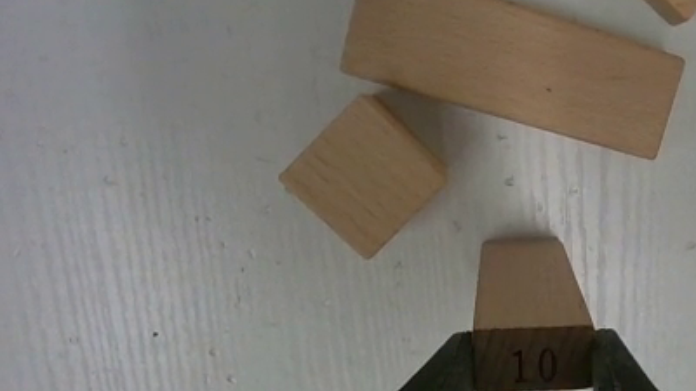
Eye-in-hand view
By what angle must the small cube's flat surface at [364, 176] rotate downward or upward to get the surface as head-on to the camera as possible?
Turn it up by 6°
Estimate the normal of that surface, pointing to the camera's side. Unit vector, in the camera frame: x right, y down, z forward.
(-0.13, 0.13, -0.98)
